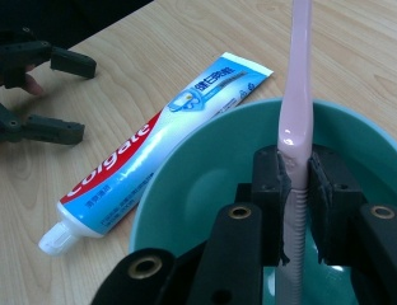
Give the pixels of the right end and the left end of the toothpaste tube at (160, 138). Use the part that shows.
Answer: (253, 48) and (43, 251)
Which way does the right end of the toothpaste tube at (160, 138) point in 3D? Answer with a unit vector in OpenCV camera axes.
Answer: x=0.64, y=-0.72, z=0.27
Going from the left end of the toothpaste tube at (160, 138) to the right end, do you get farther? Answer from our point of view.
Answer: yes
